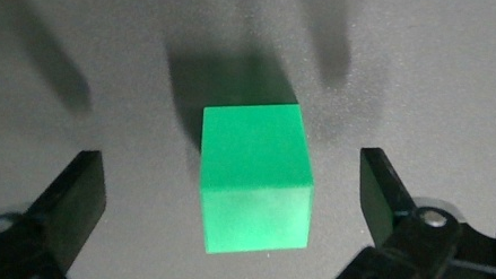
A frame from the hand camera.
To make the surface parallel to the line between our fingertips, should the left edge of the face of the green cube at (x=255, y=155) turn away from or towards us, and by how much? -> turn it away from us by 2 deg
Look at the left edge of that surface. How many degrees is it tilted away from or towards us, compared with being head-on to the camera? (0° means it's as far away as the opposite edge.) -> 0 deg
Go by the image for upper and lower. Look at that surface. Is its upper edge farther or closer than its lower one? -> farther
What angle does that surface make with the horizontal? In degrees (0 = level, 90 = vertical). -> 90 deg
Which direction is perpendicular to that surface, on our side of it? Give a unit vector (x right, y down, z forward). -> (-0.01, -0.67, -0.74)
